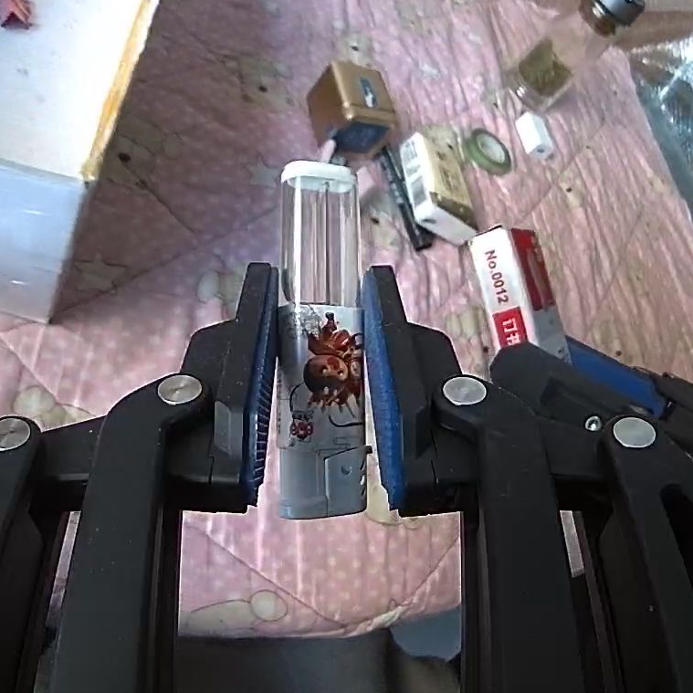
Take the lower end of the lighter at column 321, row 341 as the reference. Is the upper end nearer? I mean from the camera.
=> Nope
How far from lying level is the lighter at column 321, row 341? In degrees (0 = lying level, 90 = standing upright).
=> 9°
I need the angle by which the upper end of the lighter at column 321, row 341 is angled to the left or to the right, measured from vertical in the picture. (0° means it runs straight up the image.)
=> Right by 1°
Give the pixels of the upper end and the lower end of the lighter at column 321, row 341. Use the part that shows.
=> column 325, row 161 and column 317, row 519
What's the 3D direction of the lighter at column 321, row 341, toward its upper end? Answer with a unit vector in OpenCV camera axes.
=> (0.00, -0.98, 0.20)
